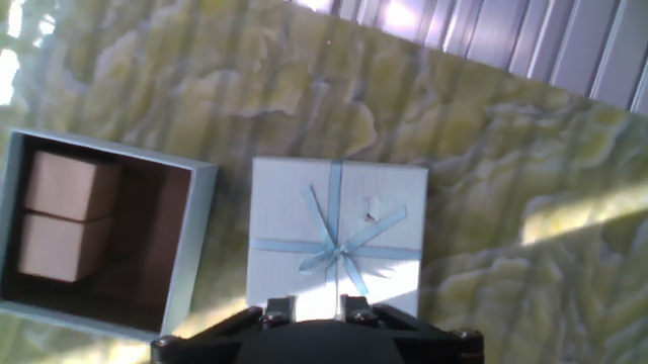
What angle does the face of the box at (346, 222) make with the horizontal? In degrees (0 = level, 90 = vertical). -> 0 deg
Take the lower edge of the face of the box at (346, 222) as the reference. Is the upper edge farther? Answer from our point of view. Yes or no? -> No
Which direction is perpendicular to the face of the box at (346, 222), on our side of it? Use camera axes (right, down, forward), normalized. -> x=-0.01, y=0.09, z=-1.00
